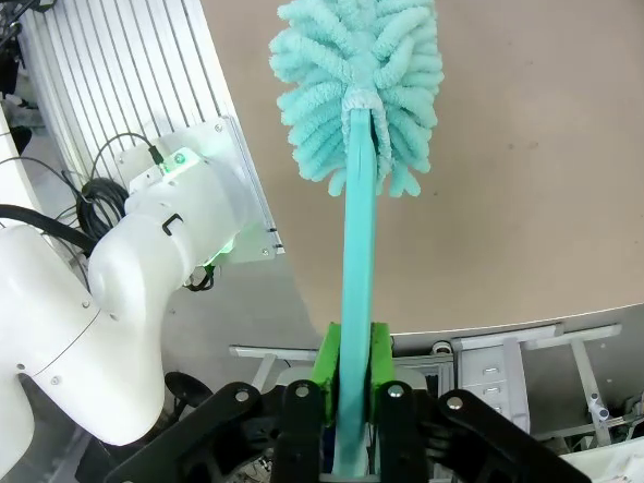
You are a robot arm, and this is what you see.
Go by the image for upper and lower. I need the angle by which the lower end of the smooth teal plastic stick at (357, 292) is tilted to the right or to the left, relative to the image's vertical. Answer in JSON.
{"direction": "left", "degrees": 3}
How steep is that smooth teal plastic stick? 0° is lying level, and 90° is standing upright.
33 degrees
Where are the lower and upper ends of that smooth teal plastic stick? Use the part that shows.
(346, 476) and (364, 109)
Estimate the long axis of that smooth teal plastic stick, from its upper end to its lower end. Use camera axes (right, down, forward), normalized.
(-0.05, 1.00, -0.03)
